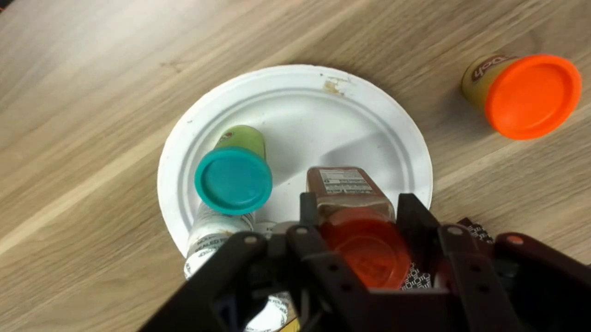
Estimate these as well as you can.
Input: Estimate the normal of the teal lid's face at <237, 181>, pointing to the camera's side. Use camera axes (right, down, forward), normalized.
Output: (-0.02, 0.53, -0.85)
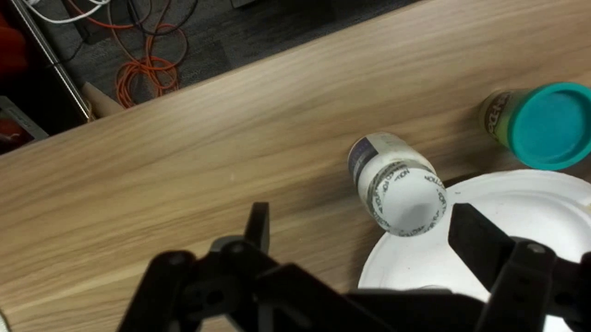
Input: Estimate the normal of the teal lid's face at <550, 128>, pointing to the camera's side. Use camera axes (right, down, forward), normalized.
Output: (0.00, 0.32, -0.95)
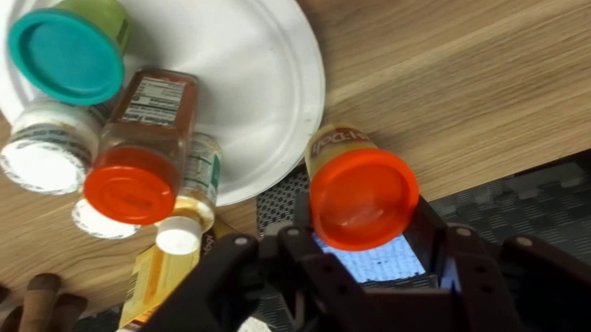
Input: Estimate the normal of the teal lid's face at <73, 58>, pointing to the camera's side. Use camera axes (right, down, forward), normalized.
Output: (0.05, 0.69, -0.72)
